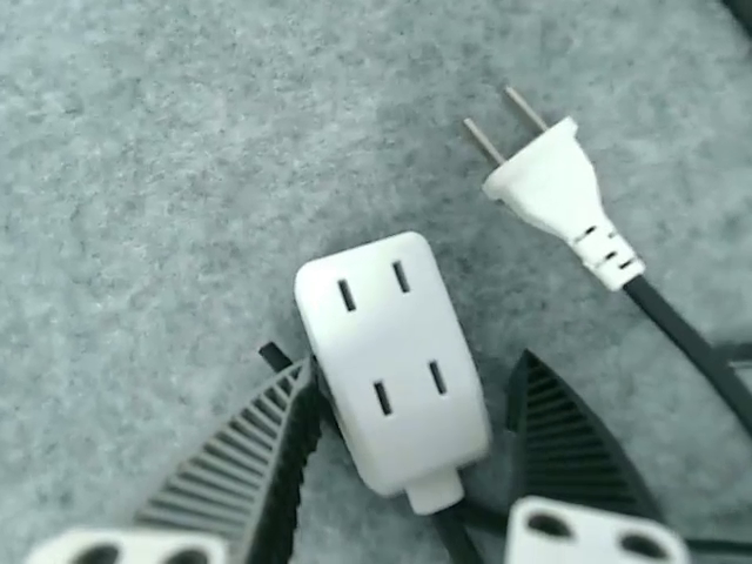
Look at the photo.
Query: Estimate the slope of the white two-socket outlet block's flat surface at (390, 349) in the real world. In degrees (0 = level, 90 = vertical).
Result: 12°
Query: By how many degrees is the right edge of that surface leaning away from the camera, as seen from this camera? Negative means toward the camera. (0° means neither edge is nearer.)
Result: 3
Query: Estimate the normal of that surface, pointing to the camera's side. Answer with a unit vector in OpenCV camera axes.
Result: x=0.03, y=-0.20, z=-0.98
